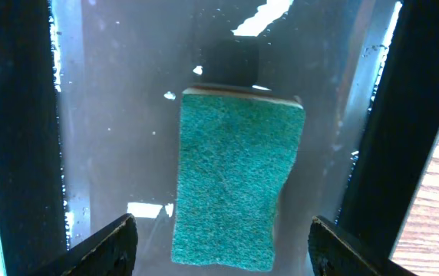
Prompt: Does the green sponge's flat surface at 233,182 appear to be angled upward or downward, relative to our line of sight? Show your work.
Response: Normal (right, down, forward): (-0.04, 0.24, -0.97)
Result: downward

